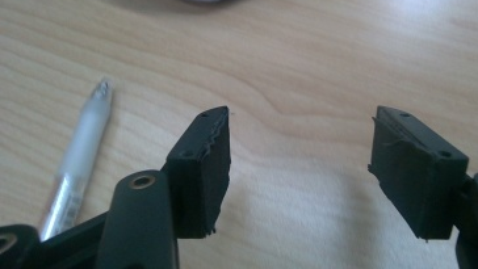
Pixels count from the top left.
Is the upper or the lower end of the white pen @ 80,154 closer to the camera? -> Lower.
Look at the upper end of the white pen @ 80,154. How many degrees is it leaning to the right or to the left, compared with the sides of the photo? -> Right by 19°.
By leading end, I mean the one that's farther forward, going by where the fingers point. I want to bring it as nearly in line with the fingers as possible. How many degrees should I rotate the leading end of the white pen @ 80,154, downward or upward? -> Turn it down by 37°.
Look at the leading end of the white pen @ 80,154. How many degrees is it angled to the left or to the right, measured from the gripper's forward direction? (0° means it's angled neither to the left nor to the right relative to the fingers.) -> Left by 7°.
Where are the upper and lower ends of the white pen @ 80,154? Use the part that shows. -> 106,79 and 51,240
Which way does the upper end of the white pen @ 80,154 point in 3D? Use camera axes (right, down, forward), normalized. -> (-0.02, -0.86, 0.51)
